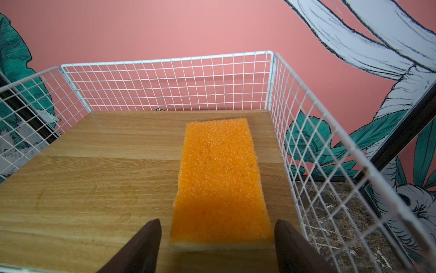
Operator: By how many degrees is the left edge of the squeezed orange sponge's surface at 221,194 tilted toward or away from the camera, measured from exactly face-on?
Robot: 3° away
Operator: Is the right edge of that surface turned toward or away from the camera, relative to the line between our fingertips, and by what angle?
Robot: 5° toward
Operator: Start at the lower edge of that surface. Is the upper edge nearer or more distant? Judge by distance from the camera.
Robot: more distant
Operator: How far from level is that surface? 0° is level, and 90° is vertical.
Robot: 2°
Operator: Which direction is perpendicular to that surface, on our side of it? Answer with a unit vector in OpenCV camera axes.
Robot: (-0.07, -0.74, -0.67)
